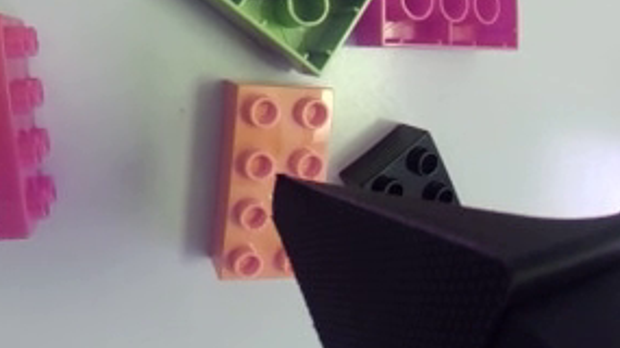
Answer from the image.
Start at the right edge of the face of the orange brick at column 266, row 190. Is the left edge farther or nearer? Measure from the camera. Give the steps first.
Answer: Normal (right, down, forward): x=0.33, y=0.24, z=-0.91
Result: nearer
